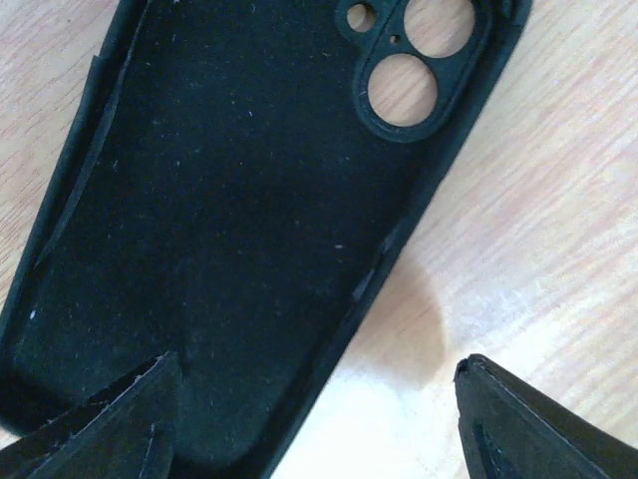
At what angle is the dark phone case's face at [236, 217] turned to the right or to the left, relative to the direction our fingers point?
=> right by 1 degree
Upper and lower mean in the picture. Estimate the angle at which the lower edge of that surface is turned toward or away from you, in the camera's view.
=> away by 7 degrees
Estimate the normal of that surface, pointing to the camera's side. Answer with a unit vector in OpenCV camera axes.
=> x=0.01, y=0.17, z=-0.99
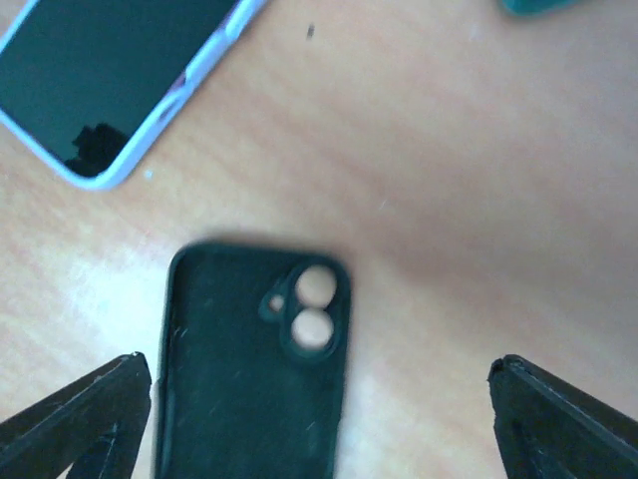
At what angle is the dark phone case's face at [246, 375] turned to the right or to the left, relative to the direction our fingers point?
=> left by 4 degrees
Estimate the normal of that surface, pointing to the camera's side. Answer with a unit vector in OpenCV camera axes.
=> x=-0.07, y=0.03, z=-1.00
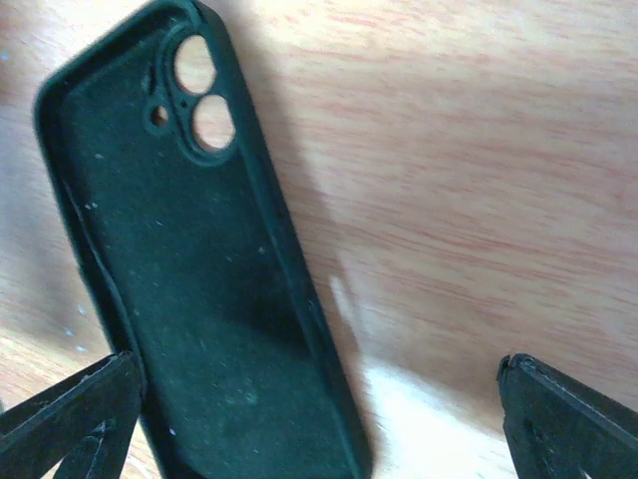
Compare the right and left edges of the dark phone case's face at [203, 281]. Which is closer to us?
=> right
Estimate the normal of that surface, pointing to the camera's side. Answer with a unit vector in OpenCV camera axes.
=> x=-0.36, y=0.16, z=-0.92
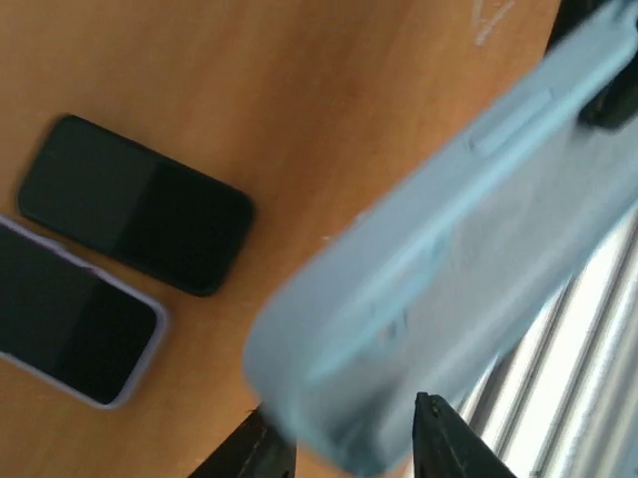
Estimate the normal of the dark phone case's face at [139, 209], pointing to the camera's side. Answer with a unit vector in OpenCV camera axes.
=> x=-0.04, y=-0.16, z=-0.99
